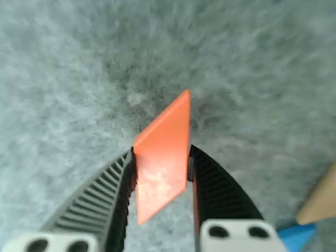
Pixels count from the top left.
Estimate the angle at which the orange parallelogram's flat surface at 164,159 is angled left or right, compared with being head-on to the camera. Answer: 8° left
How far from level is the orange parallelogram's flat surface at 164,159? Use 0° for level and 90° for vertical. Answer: 12°
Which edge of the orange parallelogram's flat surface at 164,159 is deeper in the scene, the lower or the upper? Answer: the lower edge
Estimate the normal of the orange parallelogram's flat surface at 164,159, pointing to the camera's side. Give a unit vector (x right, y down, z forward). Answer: (-0.12, 0.33, -0.94)
